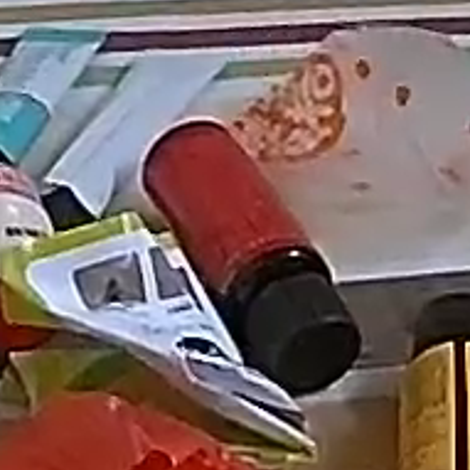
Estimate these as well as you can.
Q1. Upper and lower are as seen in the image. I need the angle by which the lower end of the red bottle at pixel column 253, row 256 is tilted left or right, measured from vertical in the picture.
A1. 31 deg right

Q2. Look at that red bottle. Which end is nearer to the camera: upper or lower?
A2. lower

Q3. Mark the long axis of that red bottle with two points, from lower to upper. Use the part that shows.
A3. column 330, row 386 and column 175, row 127

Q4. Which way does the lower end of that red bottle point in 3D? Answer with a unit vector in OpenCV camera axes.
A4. [0.37, 0.61, -0.70]

